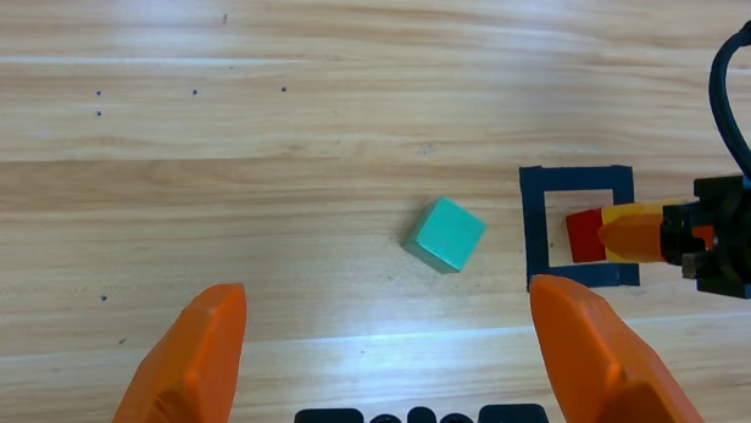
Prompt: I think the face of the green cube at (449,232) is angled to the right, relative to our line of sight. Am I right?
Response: Yes

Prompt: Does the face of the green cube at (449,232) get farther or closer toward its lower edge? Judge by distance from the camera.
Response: Closer

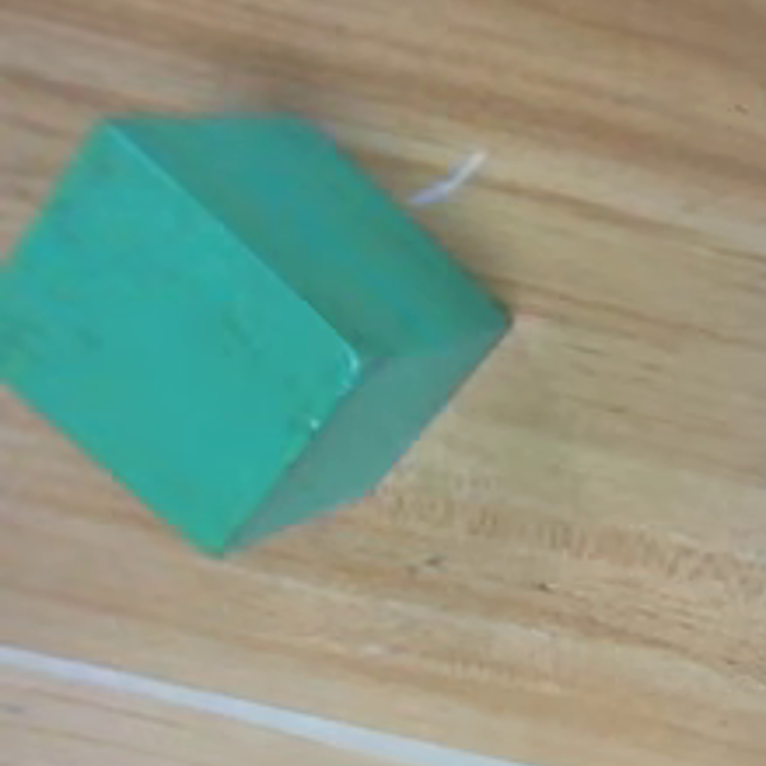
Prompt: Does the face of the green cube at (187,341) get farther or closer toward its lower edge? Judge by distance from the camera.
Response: Farther

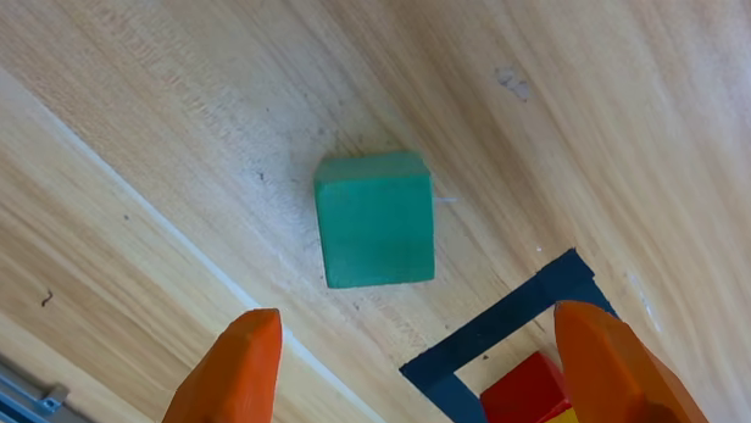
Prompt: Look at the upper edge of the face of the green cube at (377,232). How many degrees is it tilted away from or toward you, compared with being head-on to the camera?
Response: 19 degrees toward me

